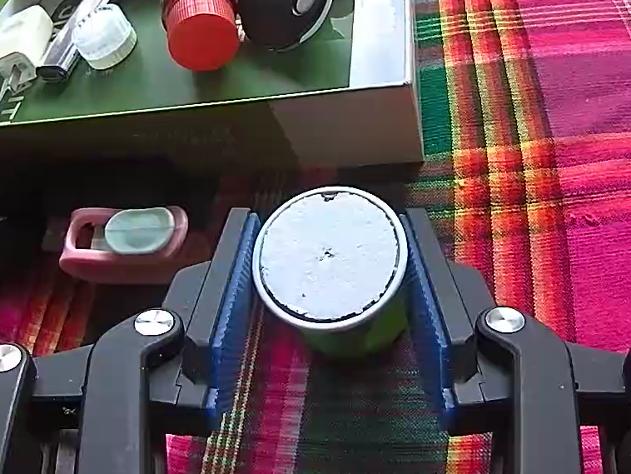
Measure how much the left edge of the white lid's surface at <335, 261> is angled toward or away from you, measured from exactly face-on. away from me by 9°
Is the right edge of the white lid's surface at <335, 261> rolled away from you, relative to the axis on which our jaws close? no
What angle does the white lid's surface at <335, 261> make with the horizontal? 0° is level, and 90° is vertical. 5°
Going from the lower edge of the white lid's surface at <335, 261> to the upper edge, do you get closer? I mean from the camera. no
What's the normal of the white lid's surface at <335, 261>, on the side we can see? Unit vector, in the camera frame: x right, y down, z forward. x=-0.17, y=-0.44, z=-0.88
